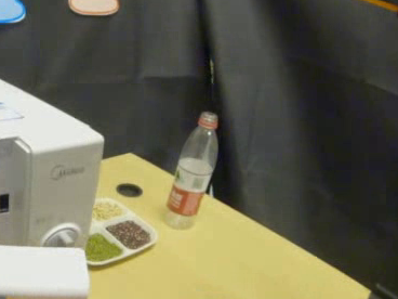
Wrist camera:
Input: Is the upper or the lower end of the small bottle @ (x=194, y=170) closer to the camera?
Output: Upper
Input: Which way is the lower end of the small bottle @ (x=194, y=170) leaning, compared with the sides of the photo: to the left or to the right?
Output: Left
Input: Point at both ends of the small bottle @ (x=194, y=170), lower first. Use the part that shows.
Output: (x=174, y=227) and (x=210, y=111)
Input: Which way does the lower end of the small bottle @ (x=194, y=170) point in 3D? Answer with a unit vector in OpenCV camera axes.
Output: (-0.24, 0.93, 0.27)
